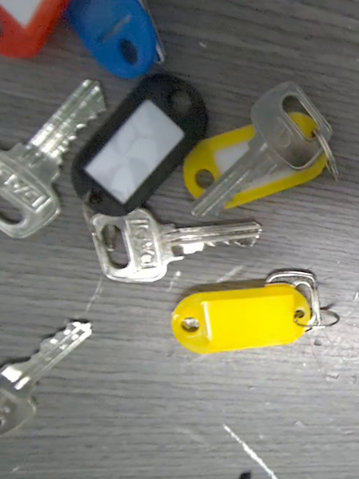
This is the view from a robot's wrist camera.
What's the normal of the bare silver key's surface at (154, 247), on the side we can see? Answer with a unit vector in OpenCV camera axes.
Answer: (-0.18, 0.26, -0.95)
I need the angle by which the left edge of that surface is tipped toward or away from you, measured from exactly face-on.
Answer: away by 13°
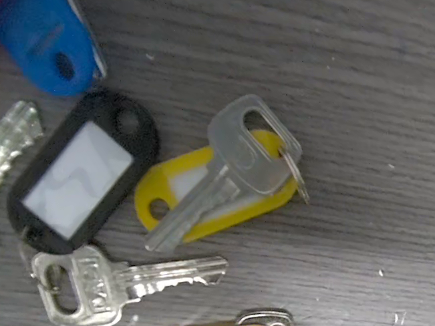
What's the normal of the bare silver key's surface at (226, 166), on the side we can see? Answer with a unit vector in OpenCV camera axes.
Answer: (-0.13, -0.07, -0.99)
